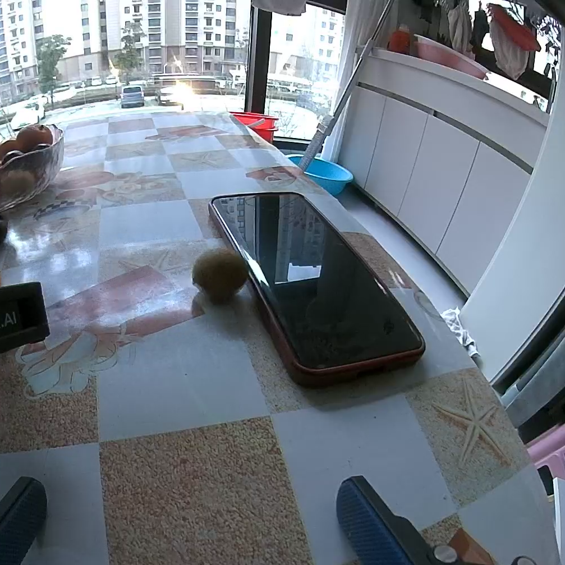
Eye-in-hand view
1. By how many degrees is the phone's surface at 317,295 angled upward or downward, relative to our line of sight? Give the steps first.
Normal (right, down, forward): (0.14, -0.77, -0.62)
Result: 50° up
